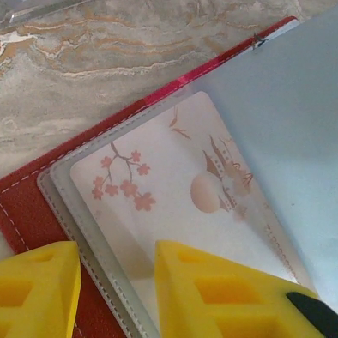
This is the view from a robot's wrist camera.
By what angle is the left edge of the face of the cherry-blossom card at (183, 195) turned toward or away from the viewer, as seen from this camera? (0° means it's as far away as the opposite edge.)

28 deg toward

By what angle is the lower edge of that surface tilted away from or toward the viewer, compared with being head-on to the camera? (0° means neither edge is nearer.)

2 deg toward

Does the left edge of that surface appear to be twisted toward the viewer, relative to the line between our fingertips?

yes

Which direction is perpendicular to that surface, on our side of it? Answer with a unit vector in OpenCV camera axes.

x=0.44, y=-0.09, z=-0.89

